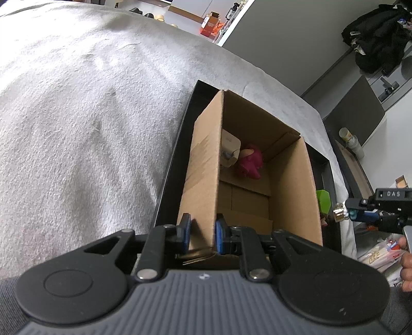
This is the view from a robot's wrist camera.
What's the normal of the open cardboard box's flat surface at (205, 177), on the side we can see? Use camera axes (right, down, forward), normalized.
(-0.86, -0.34, -0.39)
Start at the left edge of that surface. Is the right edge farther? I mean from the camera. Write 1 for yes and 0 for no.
0
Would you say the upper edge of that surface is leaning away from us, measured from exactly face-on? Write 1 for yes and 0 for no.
1
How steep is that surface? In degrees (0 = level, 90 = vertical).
85 degrees
